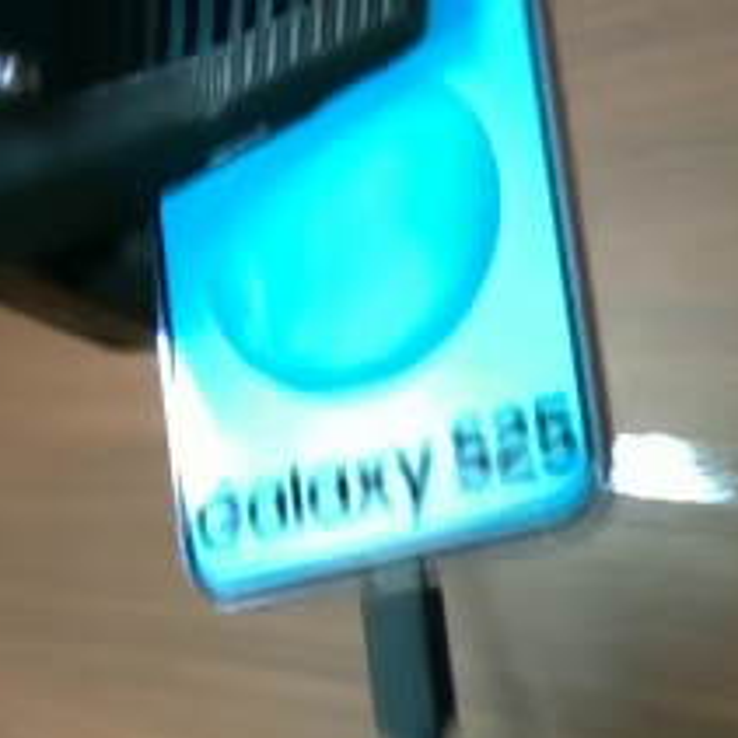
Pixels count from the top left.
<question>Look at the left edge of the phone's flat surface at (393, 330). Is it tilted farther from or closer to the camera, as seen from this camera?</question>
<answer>Farther</answer>
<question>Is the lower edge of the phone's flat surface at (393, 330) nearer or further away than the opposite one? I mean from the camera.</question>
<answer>Nearer</answer>
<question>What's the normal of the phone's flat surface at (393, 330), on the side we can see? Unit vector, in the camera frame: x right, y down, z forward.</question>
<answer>(-0.52, -0.25, -0.81)</answer>
